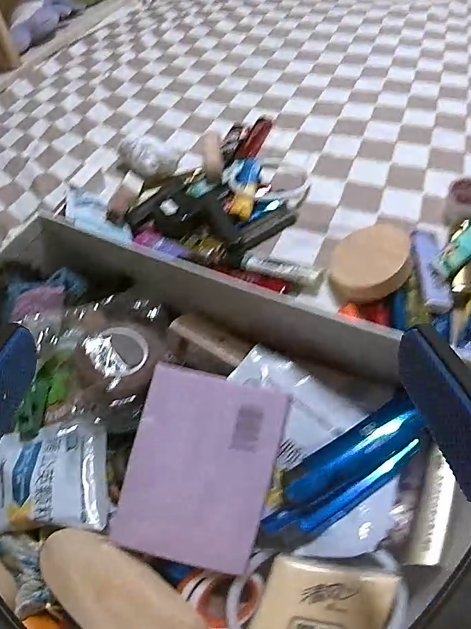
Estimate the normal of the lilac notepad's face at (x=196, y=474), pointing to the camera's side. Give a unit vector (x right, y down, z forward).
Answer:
x=-0.03, y=-0.25, z=-0.97
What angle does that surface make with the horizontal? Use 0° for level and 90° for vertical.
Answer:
19 deg
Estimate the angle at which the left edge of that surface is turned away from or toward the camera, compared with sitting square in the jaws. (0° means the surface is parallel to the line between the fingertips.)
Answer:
4 deg away
